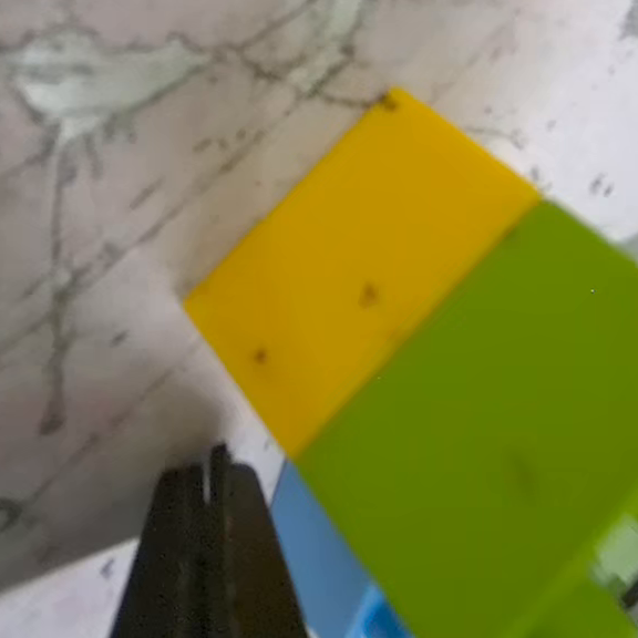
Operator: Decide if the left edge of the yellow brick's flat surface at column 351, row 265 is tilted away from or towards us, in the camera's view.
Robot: away from us
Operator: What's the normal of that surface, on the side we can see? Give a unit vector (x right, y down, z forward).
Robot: (-0.33, -0.33, -0.89)
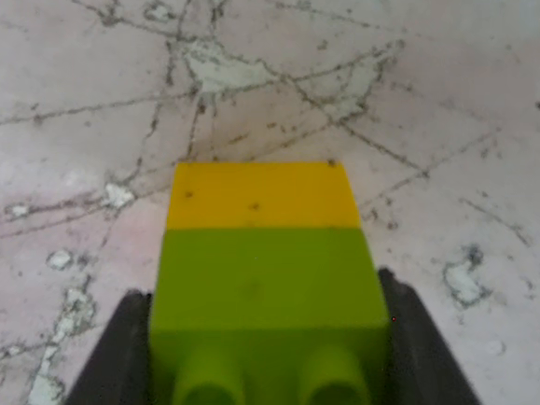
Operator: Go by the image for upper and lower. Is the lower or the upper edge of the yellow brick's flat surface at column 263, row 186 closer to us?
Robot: the lower edge
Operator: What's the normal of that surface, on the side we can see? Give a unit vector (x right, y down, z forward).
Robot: (0.05, -0.75, -0.66)
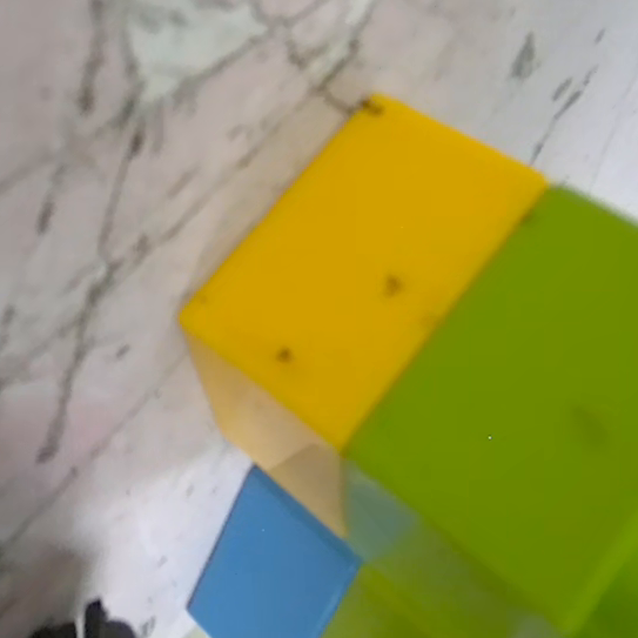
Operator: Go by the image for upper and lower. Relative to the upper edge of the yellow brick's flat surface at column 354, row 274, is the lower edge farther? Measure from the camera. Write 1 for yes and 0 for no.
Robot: 0
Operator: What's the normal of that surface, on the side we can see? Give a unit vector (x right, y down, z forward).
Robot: (-0.02, -0.44, -0.90)
